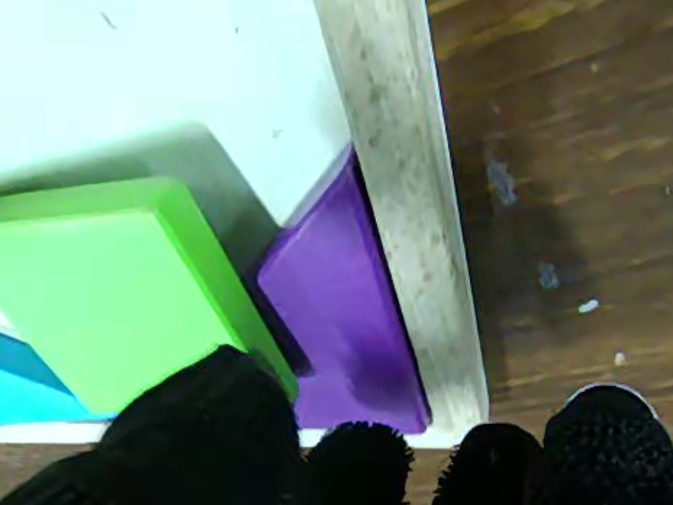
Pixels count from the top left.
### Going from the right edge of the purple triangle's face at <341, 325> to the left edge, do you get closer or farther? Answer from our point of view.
farther

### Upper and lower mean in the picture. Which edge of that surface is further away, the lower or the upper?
lower

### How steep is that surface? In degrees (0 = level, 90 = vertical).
2°

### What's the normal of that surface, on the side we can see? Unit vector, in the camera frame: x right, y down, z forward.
[-0.17, 0.72, -0.67]

